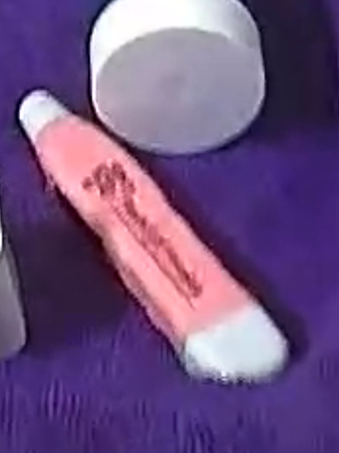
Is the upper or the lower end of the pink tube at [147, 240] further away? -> the upper end
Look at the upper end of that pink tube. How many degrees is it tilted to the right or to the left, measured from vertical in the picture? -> 38 degrees to the left
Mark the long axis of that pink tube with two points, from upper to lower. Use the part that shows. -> [31, 96] and [260, 386]
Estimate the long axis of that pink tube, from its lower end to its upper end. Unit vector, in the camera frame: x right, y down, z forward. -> x=-0.51, y=-0.62, z=0.60
